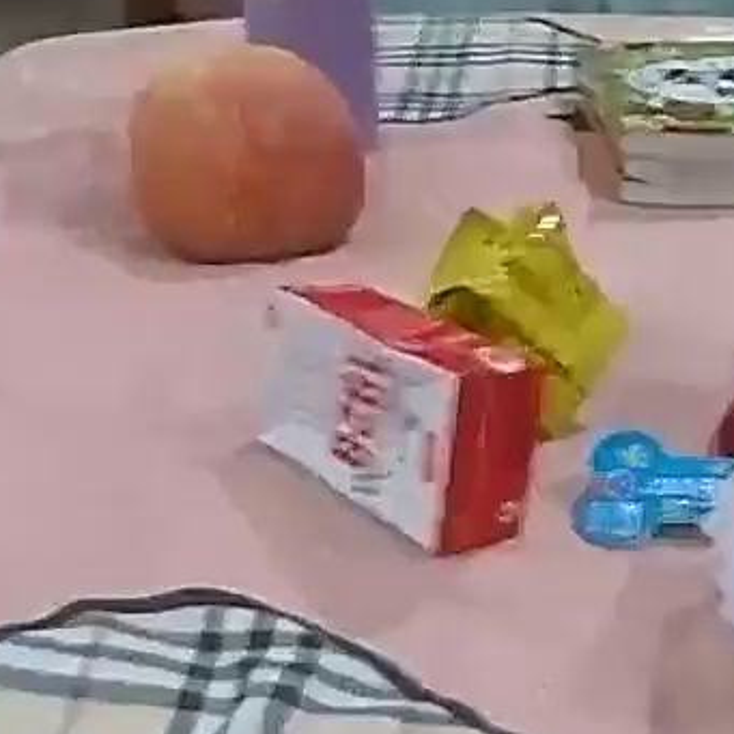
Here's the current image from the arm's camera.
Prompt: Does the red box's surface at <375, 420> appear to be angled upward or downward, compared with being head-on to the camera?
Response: Down

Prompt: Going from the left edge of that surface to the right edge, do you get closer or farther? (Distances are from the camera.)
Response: Closer

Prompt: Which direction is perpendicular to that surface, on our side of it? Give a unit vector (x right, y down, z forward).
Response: [-0.80, 0.08, -0.59]

